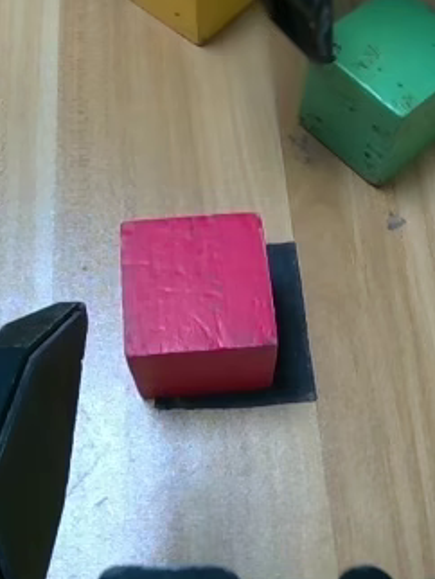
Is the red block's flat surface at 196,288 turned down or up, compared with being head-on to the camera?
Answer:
Up
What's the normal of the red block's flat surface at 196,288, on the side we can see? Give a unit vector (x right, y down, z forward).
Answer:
(0.02, -0.41, -0.91)
